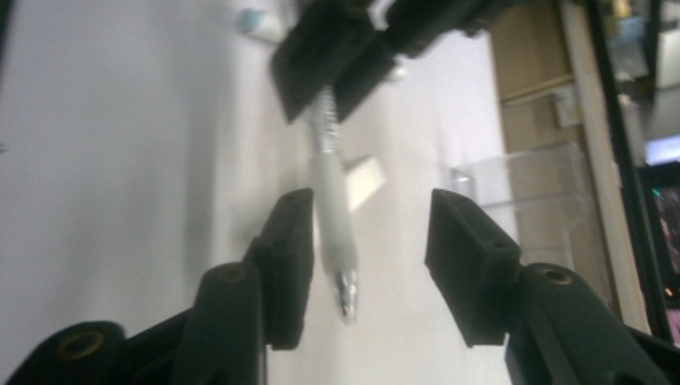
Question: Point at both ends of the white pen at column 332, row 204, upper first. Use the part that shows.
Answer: column 316, row 88 and column 348, row 323

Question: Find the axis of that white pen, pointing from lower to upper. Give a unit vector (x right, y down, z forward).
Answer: x=-0.14, y=-0.96, z=0.23

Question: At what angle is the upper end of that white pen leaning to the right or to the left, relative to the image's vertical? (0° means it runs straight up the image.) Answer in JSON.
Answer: {"direction": "left", "degrees": 8}

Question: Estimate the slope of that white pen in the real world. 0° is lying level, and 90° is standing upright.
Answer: 5°

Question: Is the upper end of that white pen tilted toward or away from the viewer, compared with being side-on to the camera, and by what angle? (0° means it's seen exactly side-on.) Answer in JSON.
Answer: {"direction": "away", "degrees": 13}

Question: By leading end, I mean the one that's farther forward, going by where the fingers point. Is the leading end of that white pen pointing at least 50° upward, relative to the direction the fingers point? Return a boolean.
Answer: True

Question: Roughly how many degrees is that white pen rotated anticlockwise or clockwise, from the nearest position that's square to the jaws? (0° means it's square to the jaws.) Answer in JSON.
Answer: {"direction": "anticlockwise", "degrees": 10}

